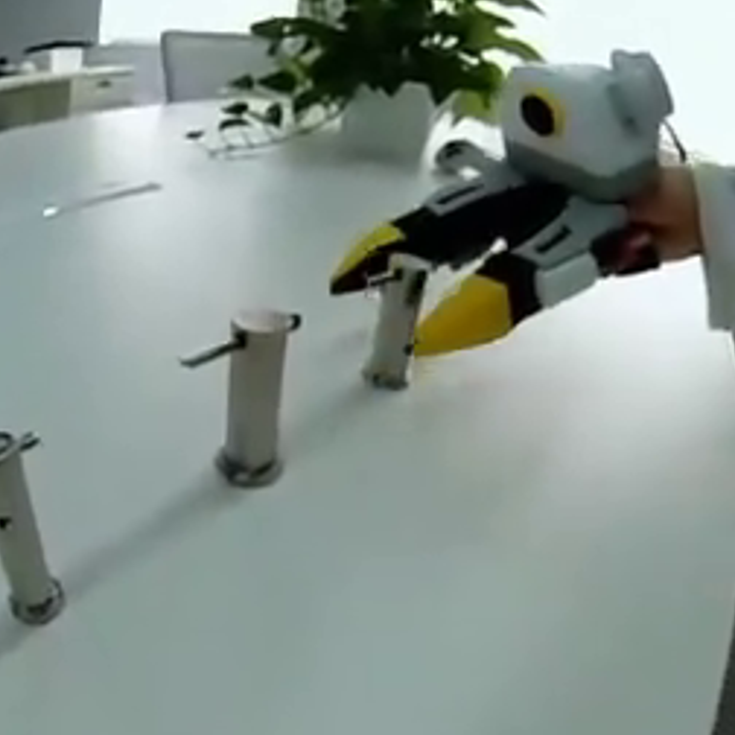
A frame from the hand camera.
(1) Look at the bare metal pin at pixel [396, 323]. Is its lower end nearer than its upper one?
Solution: nope
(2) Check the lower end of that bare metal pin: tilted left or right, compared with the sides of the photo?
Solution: left
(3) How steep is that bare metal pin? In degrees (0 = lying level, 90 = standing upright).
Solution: 87°
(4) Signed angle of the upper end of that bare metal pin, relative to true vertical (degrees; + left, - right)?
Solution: 2
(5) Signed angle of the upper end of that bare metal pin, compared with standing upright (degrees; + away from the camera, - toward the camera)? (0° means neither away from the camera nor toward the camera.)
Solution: 2
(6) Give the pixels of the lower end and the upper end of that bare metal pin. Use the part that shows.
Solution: [383, 388] and [409, 258]
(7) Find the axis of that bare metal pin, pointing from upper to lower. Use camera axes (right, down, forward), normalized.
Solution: [-0.17, 0.88, 0.44]
